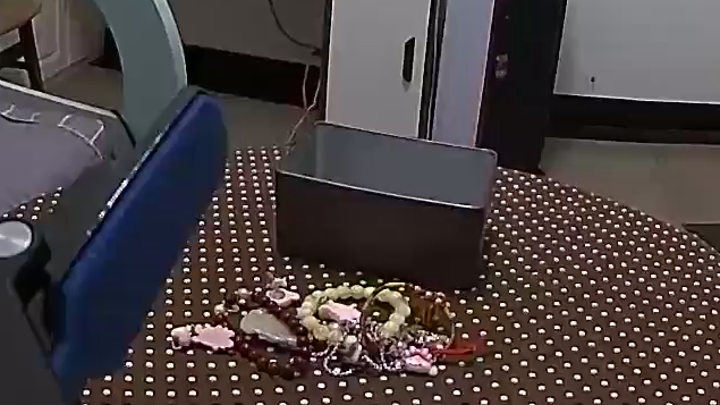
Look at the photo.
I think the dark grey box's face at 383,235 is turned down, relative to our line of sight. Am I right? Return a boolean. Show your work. Normal (right, down, forward): x=-0.26, y=0.48, z=-0.84
Result: True
